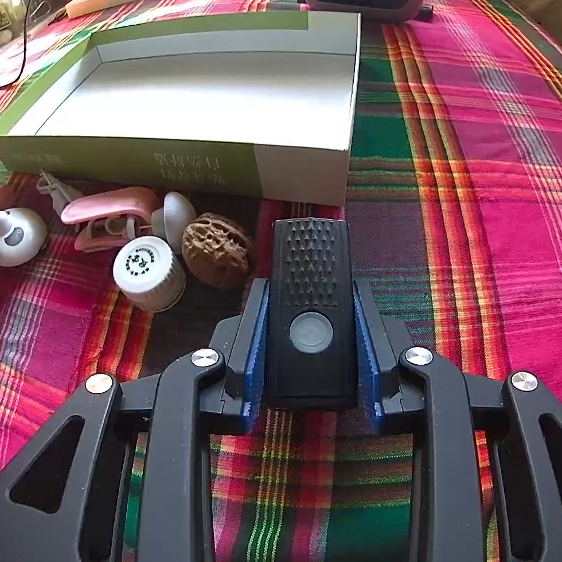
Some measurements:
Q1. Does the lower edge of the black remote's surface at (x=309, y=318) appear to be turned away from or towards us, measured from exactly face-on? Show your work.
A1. Normal (right, down, forward): x=-0.09, y=-0.42, z=-0.90
Result: towards us

